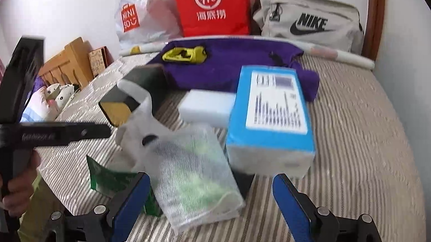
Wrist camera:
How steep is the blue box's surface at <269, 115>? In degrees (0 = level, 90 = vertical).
0°

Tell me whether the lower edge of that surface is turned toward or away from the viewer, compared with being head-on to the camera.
toward

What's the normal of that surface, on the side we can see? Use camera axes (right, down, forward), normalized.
x=-0.11, y=-0.71, z=-0.70

